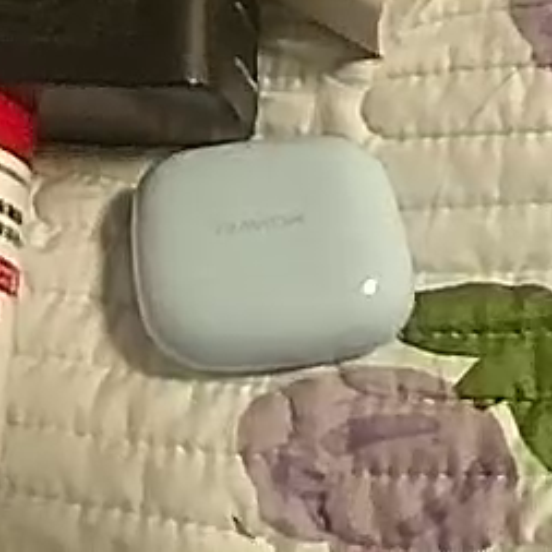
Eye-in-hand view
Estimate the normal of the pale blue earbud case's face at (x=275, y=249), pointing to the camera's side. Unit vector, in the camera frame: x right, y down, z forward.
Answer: [-0.06, -0.34, -0.94]
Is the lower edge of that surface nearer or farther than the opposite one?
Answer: Nearer
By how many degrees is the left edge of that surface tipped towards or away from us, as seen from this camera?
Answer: Away from us by 4 degrees
